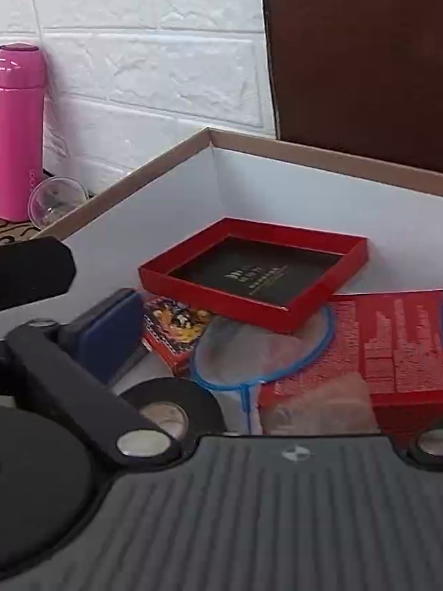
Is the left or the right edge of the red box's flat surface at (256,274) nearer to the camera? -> right
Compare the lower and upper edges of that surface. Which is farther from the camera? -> upper
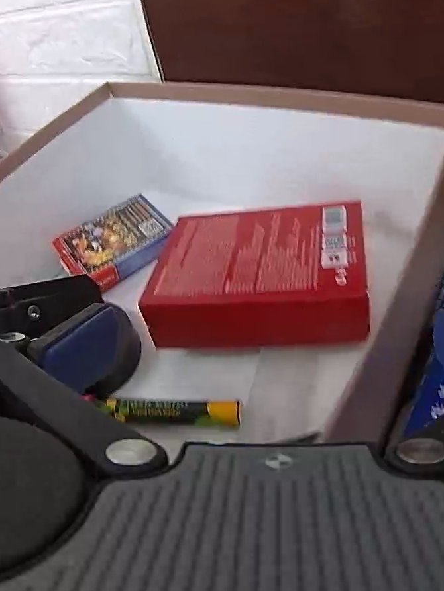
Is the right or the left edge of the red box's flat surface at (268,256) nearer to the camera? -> right
